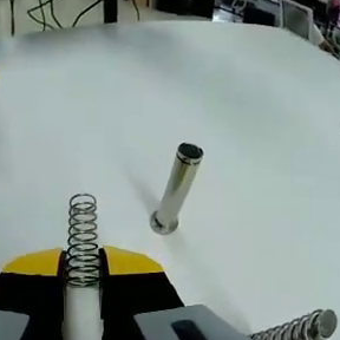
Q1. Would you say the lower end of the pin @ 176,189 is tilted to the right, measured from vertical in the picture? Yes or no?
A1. no

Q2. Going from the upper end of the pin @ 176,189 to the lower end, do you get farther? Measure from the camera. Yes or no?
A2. yes

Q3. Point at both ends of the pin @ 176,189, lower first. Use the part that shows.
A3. 158,233 and 193,144

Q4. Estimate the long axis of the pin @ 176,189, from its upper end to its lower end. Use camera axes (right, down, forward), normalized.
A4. x=-0.21, y=0.67, z=0.71

